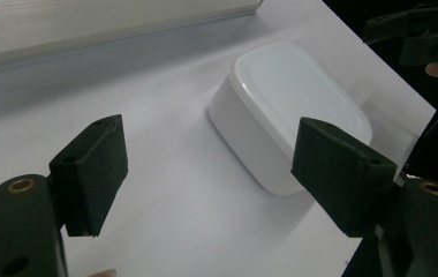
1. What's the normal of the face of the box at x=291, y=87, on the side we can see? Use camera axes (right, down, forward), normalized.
[0.45, -0.44, -0.78]
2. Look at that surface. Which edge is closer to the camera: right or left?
the left edge
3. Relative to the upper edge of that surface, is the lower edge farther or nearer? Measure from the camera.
nearer
